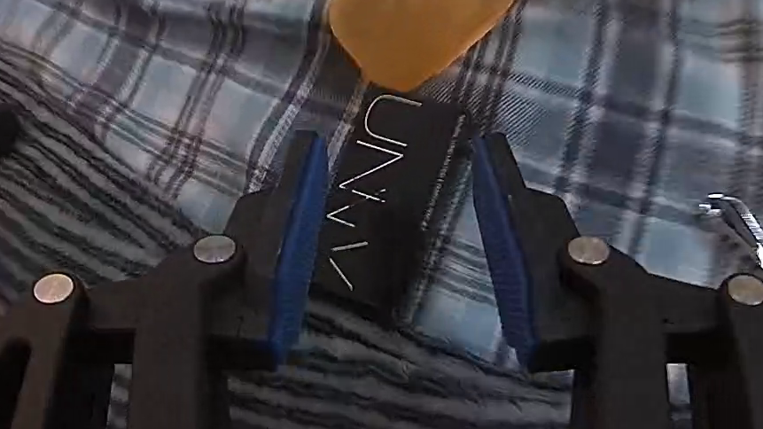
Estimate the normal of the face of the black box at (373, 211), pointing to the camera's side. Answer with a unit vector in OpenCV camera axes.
x=-0.14, y=-0.01, z=-0.99

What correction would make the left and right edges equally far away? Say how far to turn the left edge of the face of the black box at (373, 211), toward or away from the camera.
turn it 9° toward the camera

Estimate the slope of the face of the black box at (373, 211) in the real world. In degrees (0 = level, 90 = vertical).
9°

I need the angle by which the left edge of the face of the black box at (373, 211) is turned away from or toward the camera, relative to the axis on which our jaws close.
7° away

